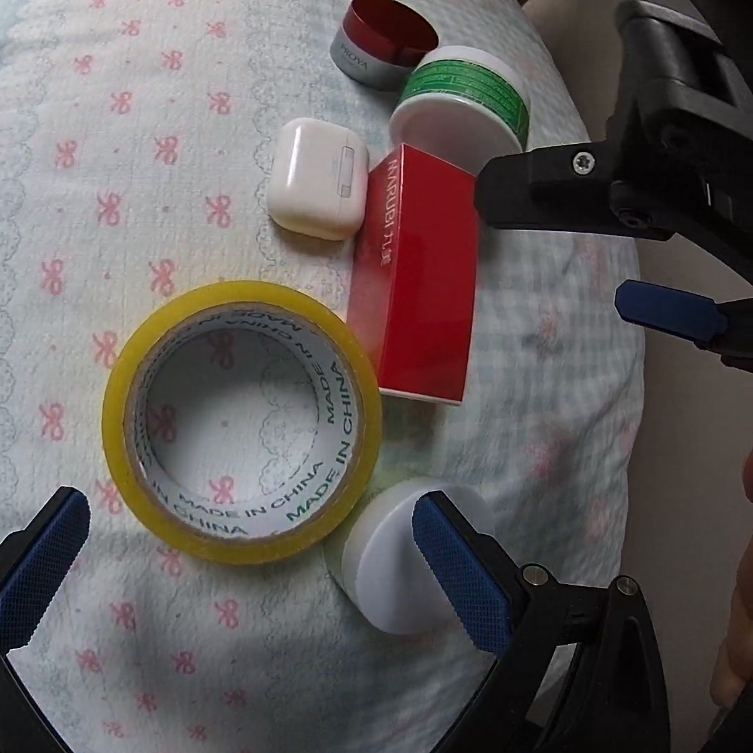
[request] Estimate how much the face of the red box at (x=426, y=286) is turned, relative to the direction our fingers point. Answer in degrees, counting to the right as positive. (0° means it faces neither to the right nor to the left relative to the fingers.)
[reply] 7
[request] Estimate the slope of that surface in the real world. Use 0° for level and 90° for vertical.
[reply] 4 deg
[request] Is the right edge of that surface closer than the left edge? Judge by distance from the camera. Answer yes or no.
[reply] No
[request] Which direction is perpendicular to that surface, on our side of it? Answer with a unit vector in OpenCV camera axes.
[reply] x=0.43, y=0.05, z=-0.90
